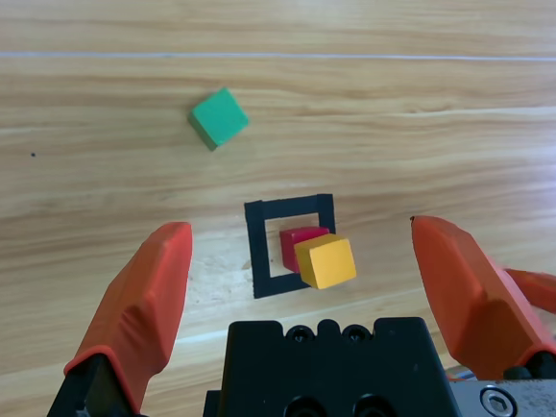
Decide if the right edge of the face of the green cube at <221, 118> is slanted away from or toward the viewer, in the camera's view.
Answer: away from the viewer
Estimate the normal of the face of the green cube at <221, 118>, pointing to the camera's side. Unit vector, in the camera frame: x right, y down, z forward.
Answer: (0.29, 0.02, -0.96)
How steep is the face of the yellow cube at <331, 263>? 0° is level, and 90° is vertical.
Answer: 1 deg
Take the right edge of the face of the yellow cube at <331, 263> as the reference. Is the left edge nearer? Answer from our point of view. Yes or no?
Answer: yes
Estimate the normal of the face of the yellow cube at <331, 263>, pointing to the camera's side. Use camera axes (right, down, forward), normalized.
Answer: (0.29, 0.02, -0.96)
